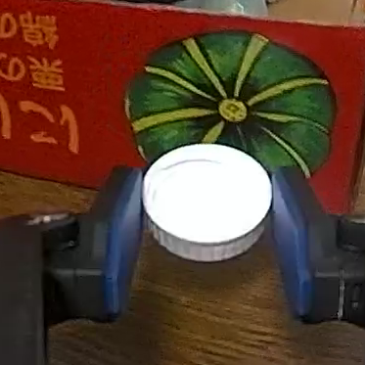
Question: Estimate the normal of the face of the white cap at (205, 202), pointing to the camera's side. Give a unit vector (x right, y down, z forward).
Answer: x=-0.01, y=-0.72, z=-0.69

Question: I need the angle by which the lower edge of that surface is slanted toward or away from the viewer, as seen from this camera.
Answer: 45° toward the viewer

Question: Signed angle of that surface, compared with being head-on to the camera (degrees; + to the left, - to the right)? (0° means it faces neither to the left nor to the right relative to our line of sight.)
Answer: -1

